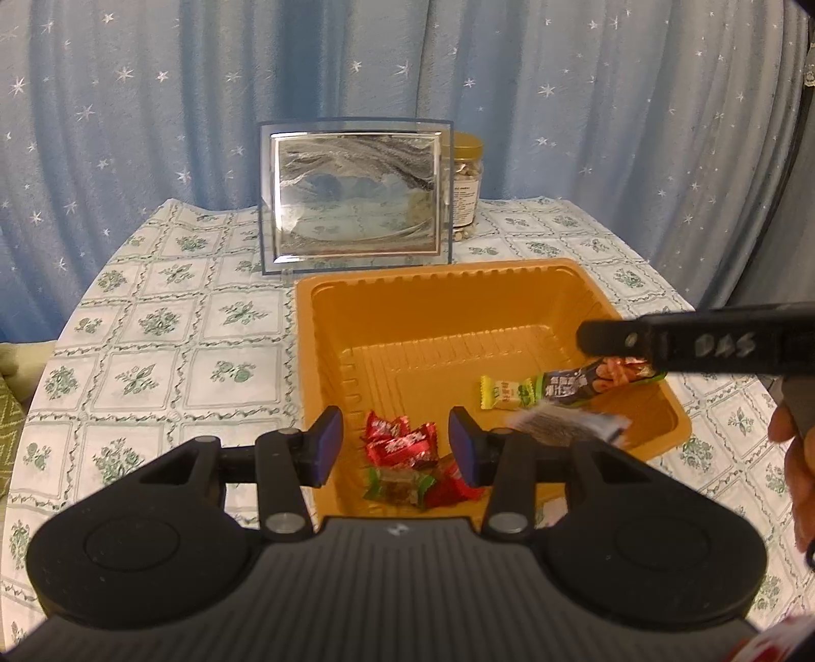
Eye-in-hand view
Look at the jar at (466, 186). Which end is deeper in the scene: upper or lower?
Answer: The lower end
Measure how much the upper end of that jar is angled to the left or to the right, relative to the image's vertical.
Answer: To the right by 4 deg
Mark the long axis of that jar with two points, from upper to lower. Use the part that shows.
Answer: (469, 132) and (461, 241)
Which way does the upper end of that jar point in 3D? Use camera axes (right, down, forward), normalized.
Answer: [0.02, -0.77, -0.63]
